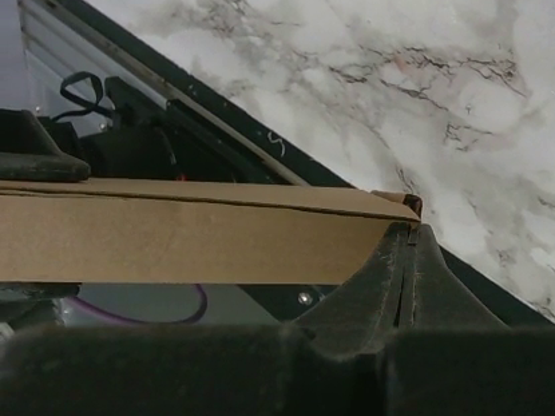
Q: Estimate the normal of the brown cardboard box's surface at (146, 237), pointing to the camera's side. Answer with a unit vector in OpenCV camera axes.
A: [-0.08, 0.22, -0.97]
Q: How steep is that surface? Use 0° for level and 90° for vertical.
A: 48°
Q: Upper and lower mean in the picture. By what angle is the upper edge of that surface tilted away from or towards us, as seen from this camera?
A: Towards us by 16°
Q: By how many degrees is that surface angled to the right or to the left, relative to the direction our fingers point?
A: To the right by 15°
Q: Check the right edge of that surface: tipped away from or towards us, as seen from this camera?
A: Towards us
